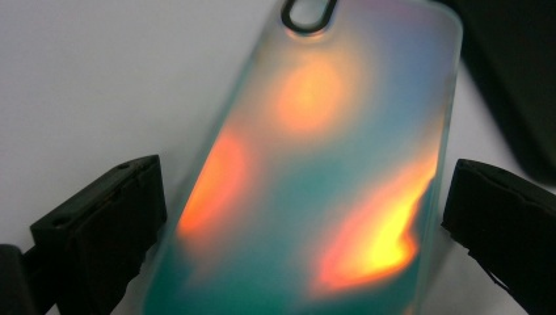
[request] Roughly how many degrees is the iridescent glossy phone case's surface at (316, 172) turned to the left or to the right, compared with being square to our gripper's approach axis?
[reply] To the left by 1 degree.
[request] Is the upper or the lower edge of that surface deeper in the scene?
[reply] The upper edge.
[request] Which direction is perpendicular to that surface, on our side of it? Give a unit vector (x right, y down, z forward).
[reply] x=-0.02, y=-0.31, z=-0.95
